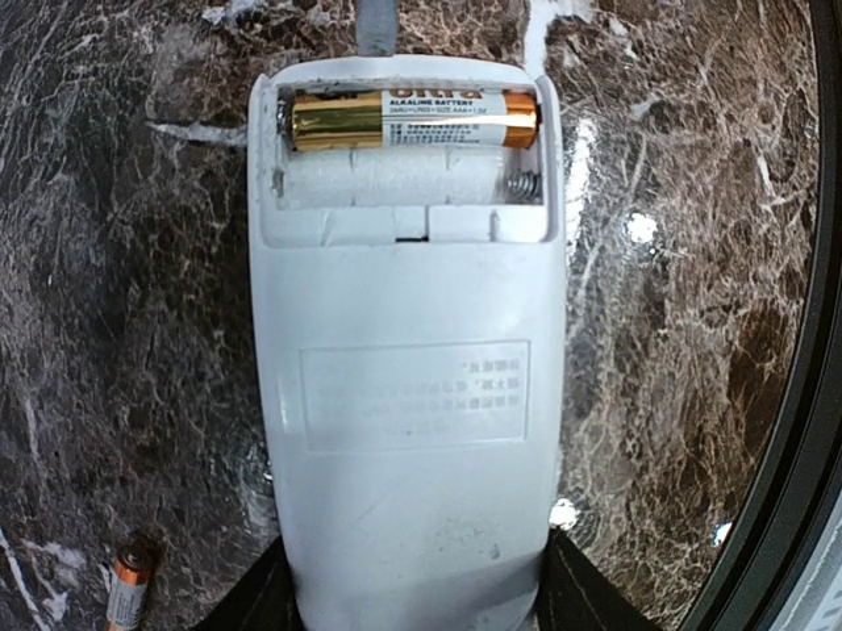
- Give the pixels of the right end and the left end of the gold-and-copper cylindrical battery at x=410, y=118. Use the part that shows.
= x=538, y=121 and x=282, y=125
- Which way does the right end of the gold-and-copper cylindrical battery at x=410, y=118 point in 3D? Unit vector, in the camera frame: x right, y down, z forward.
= (1.00, -0.04, 0.07)
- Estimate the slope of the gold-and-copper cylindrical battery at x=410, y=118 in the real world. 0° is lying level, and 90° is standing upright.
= 0 deg
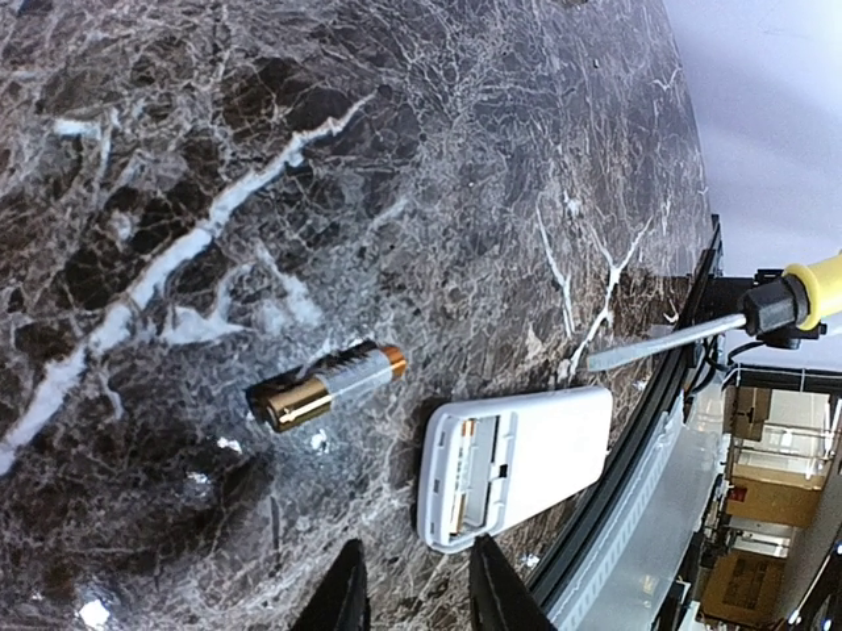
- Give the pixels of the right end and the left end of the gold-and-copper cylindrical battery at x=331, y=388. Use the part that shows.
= x=403, y=355 and x=257, y=421
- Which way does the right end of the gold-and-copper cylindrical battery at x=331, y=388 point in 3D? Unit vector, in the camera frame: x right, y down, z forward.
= (0.68, -0.28, 0.67)
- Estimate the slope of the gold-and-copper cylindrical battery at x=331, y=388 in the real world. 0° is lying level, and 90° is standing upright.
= 1 deg
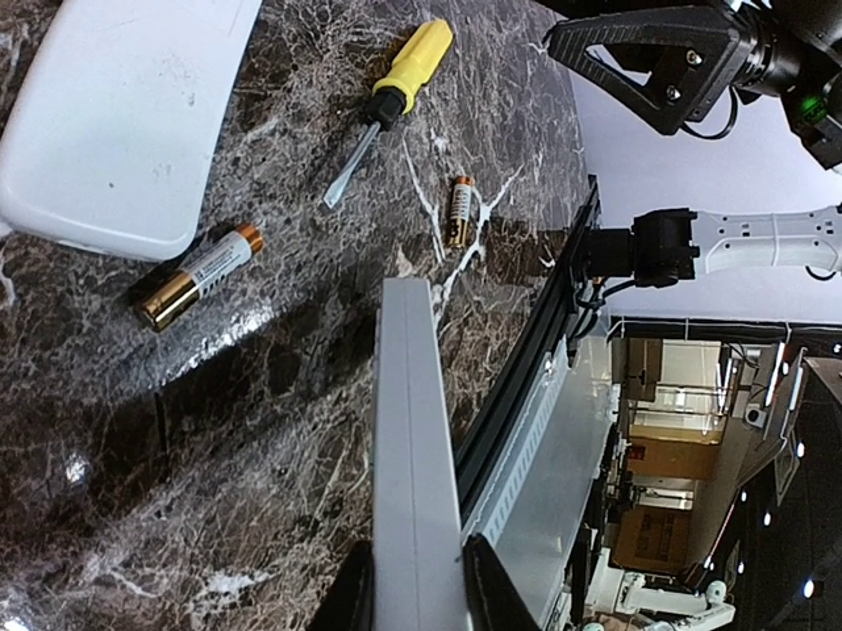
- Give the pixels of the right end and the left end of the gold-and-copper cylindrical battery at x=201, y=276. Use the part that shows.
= x=258, y=231 and x=146, y=322
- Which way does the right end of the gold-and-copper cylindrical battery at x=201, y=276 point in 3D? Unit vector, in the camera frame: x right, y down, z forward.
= (0.45, -0.61, 0.65)
